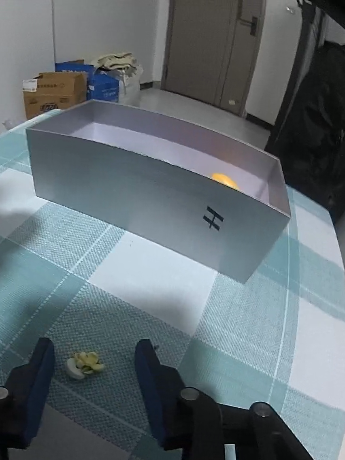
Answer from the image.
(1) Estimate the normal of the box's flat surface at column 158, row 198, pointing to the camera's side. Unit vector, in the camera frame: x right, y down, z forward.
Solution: x=-0.30, y=0.58, z=-0.76
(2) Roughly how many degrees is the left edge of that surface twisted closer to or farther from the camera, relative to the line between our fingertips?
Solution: farther by 30 degrees
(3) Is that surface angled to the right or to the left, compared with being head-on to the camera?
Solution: left
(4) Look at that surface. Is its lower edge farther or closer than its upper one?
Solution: farther
